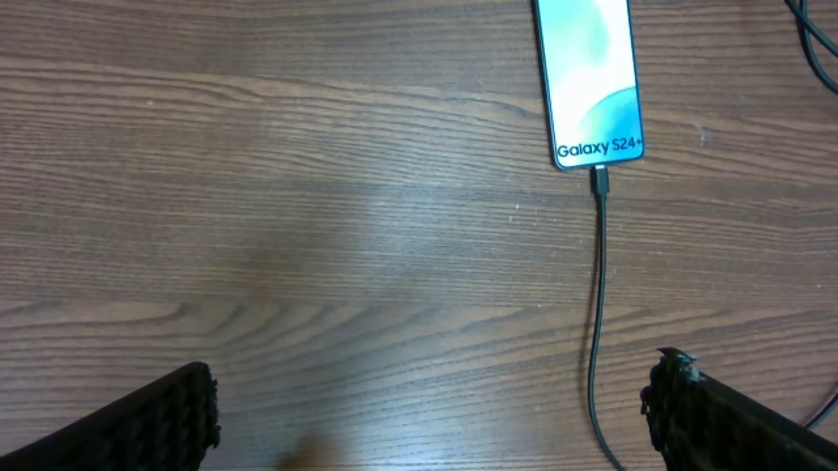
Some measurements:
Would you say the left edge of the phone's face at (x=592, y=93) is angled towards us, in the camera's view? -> Yes.
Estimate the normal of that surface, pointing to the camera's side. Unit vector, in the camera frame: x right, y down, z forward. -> (0.11, 0.04, -0.99)
